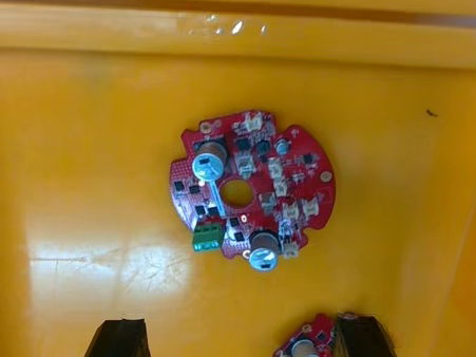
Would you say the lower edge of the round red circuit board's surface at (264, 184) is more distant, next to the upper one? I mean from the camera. yes
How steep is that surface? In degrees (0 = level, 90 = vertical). 8 deg
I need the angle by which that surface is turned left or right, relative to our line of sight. left by 2 deg
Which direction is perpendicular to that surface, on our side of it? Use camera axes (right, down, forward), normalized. x=-0.09, y=0.48, z=-0.87
